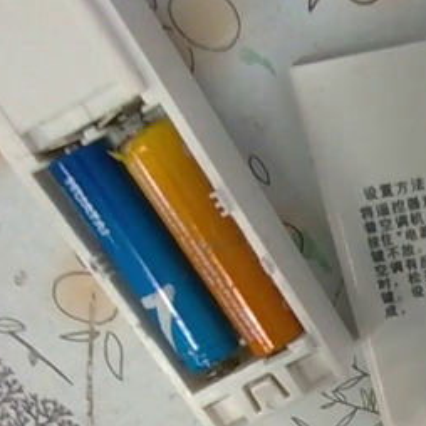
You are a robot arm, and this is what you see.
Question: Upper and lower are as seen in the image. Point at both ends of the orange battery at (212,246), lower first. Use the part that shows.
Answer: (282,349) and (135,132)

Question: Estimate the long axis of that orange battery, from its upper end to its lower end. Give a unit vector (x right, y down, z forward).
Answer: x=0.52, y=0.85, z=0.02

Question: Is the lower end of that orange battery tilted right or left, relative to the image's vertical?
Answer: right

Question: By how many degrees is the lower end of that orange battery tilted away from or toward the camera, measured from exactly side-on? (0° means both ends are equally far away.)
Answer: away from the camera by 3°

